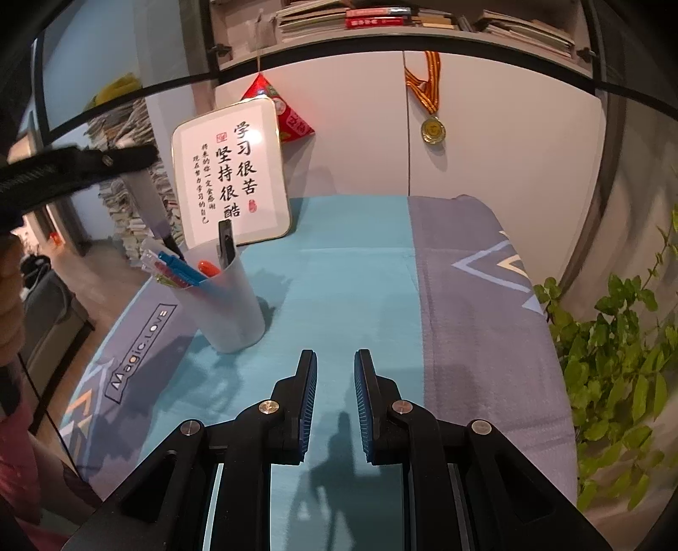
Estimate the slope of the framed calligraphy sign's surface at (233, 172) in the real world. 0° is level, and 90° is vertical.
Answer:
65 degrees
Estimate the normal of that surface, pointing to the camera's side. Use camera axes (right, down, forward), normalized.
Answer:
(0.04, 0.25, -0.97)
